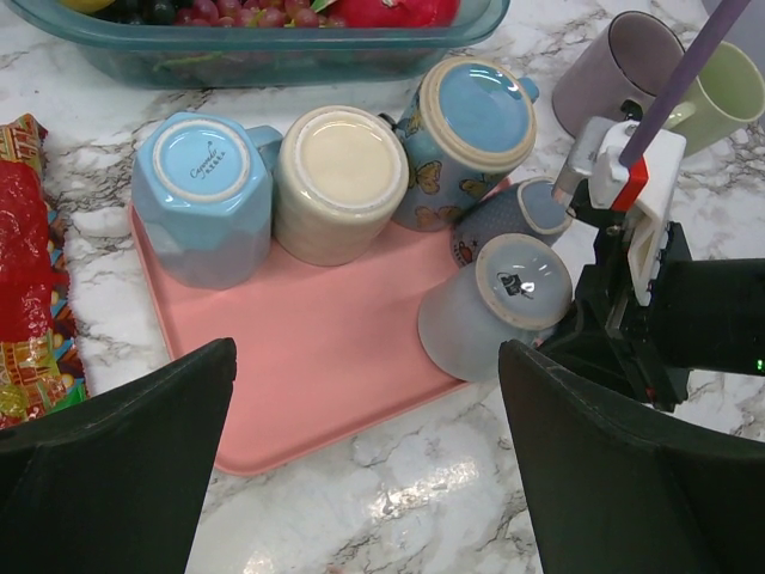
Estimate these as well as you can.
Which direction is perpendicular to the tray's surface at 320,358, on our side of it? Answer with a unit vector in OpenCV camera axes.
(0.29, -0.25, -0.92)
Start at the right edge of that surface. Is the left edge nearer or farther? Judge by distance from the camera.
Nearer.
